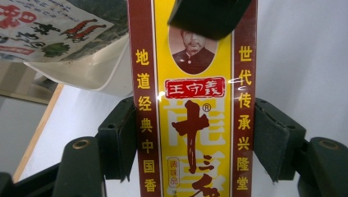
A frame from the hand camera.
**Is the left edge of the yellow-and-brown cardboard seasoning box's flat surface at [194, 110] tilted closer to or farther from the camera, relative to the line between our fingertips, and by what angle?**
Farther from the camera by 1°

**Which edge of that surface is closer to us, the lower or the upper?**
The upper edge

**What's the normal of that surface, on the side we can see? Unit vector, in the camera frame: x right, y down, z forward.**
x=-0.03, y=0.16, z=-0.99

